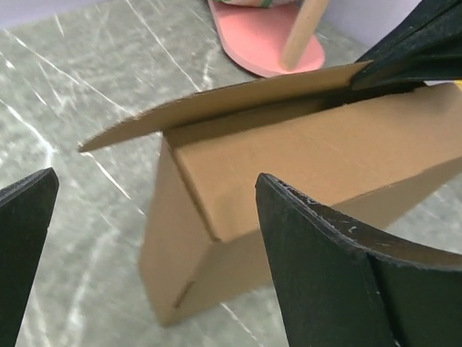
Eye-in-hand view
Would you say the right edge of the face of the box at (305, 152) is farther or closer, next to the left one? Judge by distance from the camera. farther
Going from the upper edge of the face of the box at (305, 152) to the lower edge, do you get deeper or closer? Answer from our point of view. closer
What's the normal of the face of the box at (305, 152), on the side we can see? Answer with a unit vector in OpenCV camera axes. (0.30, -0.49, -0.82)
